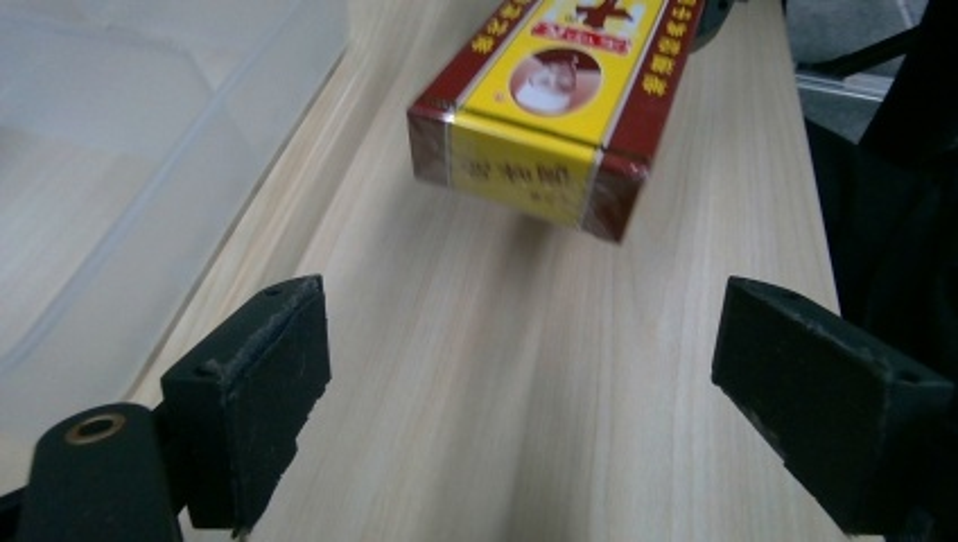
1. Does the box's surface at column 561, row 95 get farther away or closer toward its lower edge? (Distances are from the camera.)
Closer
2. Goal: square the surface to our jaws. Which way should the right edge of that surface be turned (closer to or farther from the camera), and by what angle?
Turn it 1° closer to the camera
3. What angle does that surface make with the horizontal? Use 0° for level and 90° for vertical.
3°
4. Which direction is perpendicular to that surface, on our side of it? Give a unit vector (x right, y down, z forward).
(0.01, -0.55, -0.83)
